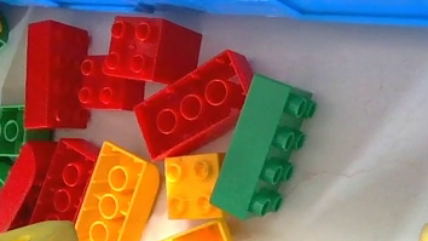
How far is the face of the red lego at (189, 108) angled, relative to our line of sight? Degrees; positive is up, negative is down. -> 6
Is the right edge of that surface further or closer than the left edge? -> closer
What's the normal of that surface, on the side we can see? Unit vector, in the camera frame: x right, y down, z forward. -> (-0.48, -0.07, -0.87)
